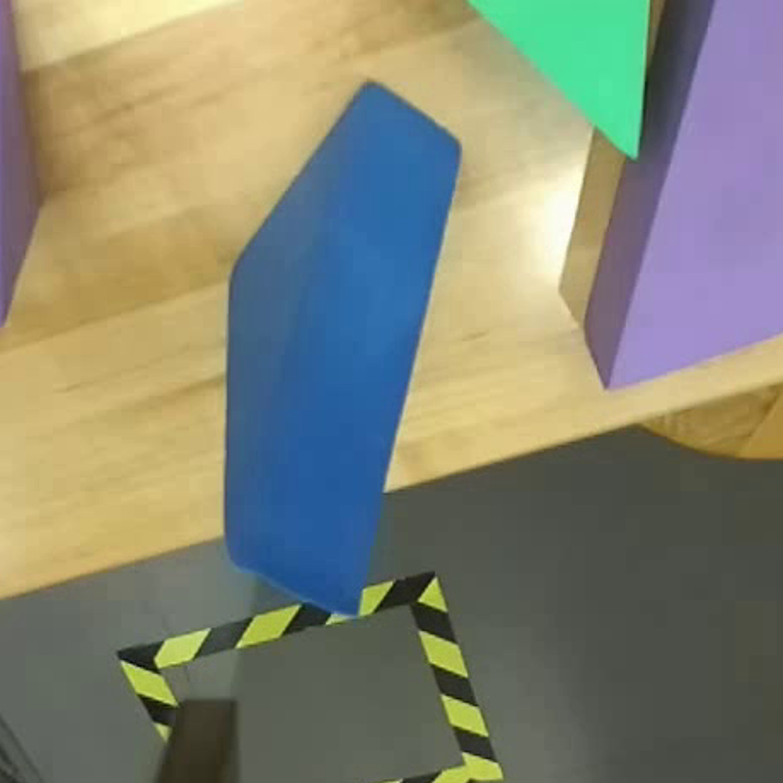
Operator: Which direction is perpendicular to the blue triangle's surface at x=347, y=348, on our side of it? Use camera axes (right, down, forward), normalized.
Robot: [0.41, -0.54, -0.74]
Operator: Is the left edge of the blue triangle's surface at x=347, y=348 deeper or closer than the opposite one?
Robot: Closer.
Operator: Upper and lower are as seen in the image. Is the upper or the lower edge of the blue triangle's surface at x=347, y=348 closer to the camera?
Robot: The lower edge.
